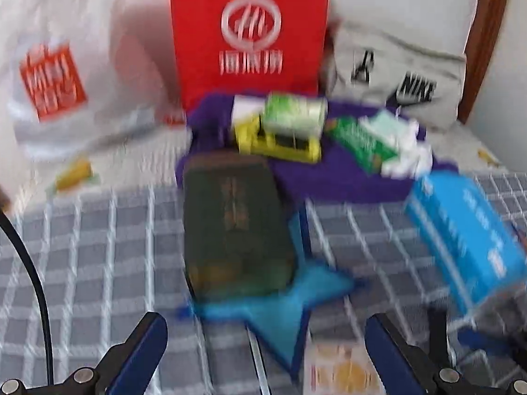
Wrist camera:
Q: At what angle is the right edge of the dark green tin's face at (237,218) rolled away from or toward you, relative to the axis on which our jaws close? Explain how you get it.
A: Normal (right, down, forward): x=0.04, y=-0.72, z=-0.70
Line between the fingertips: x=1.00, y=0.01, z=0.00
Result: Away from me by 2°
